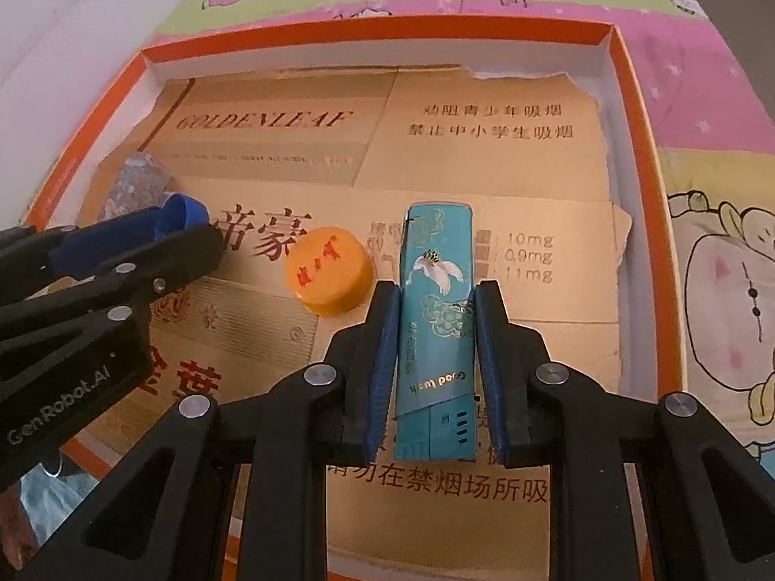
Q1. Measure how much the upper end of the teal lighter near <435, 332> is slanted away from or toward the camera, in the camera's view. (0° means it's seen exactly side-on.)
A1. Away by 15 degrees.

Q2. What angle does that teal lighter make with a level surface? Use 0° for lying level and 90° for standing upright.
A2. 4 degrees.

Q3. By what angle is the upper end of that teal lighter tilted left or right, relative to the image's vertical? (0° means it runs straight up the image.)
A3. Right by 2 degrees.

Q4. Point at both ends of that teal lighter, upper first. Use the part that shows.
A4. <441, 202> and <430, 460>

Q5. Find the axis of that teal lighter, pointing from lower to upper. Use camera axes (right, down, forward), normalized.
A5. (0.09, -0.94, 0.32)

